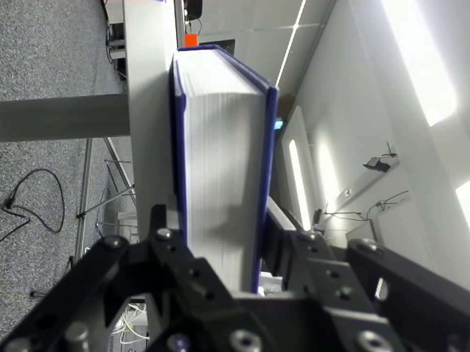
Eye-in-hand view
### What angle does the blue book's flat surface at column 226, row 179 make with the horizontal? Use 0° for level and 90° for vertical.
89 deg.

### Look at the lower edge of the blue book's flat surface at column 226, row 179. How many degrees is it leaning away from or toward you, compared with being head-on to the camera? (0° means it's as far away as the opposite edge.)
22 deg away.

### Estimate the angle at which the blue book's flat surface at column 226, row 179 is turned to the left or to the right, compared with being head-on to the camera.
5 deg right.

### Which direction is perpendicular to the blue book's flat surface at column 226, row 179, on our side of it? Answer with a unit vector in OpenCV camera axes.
(0.10, 0.36, -0.93)

